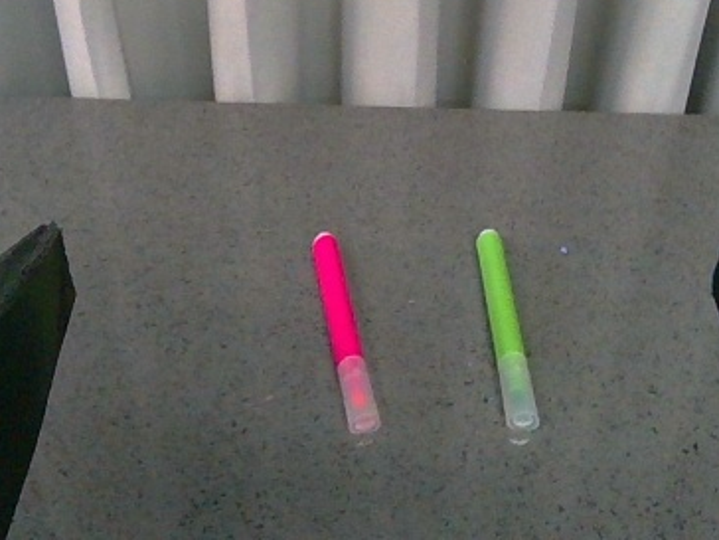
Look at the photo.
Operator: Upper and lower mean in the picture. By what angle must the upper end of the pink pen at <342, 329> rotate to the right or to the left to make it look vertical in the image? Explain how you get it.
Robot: Ends: upper <320, 232>; lower <366, 433>
Result: Turn it 13° to the right
